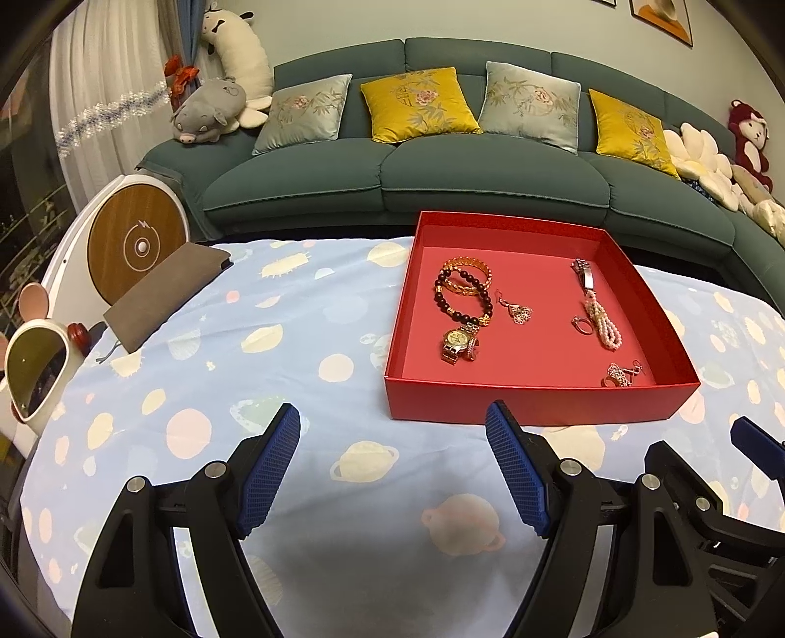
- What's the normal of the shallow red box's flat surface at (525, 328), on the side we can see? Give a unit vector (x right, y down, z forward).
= [-0.08, -0.72, -0.69]
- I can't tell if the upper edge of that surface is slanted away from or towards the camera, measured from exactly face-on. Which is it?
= away
